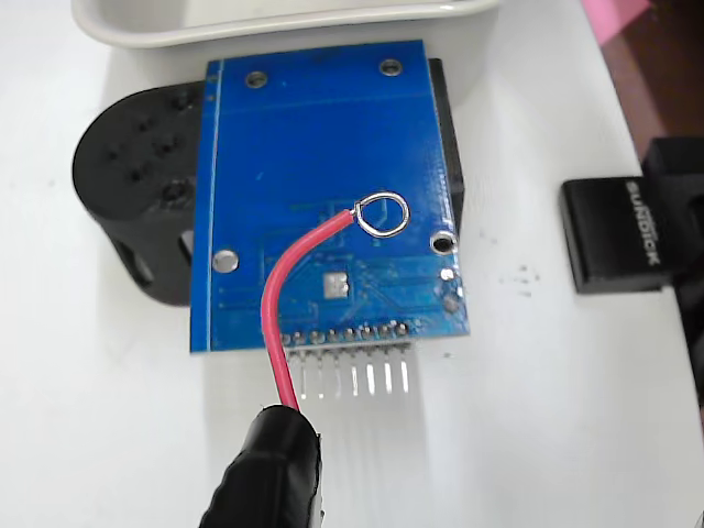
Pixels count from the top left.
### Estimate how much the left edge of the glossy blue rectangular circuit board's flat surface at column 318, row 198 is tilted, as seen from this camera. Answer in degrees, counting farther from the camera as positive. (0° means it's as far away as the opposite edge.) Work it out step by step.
Normal (right, down, forward): [-0.02, -0.51, -0.86]
Result: 4

